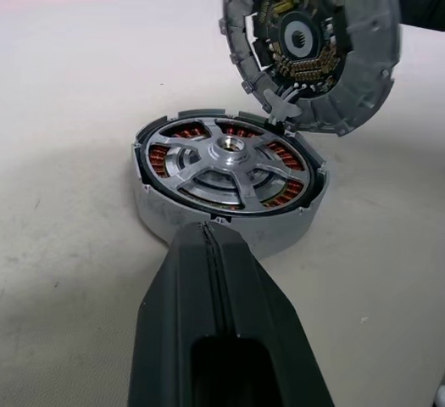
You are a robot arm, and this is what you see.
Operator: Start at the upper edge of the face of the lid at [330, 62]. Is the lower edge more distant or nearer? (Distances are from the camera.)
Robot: More distant
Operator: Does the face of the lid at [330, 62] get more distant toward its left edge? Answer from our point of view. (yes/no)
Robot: Yes
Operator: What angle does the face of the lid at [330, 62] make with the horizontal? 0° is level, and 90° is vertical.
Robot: 80°
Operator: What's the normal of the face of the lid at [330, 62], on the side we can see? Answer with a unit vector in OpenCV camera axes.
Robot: (-0.77, 0.46, -0.44)
